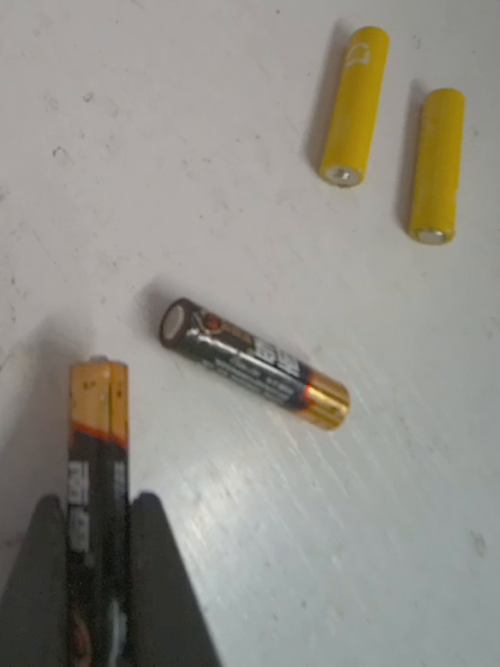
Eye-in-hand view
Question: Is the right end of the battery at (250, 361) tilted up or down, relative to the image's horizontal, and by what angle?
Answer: 29° down

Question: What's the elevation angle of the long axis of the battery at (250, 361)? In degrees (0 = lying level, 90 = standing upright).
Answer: 1°

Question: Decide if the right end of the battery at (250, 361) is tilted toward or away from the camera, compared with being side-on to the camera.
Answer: away from the camera

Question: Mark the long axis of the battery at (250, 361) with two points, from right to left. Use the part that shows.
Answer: (347, 414) and (165, 313)

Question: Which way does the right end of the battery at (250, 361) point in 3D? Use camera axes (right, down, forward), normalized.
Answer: x=0.73, y=0.38, z=0.57

